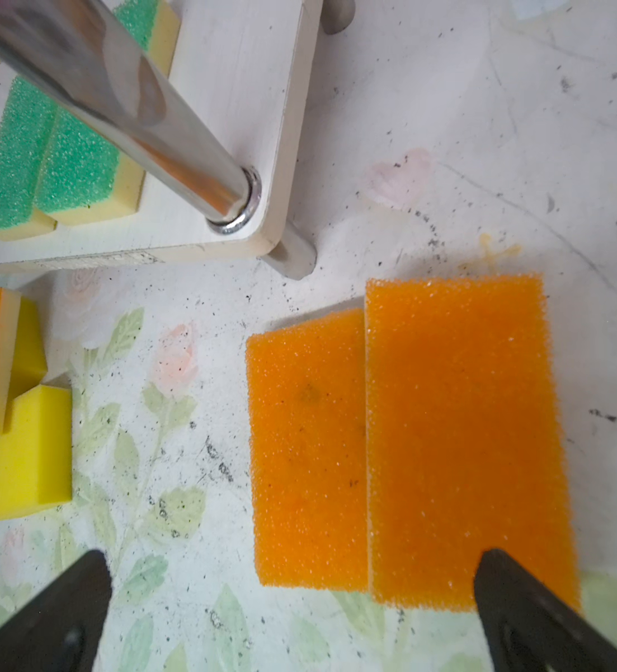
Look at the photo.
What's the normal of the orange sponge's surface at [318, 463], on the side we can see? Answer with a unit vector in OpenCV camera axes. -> [-0.45, -0.24, -0.86]
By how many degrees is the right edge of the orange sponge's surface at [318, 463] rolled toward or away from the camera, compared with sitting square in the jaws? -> toward by 30 degrees
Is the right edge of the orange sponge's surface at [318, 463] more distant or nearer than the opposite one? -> nearer
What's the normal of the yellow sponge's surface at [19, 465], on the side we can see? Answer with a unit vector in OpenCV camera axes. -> [-0.45, -0.24, -0.86]
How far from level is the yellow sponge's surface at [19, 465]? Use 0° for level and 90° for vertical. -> 1 degree
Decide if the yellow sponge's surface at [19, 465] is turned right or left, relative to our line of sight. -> left
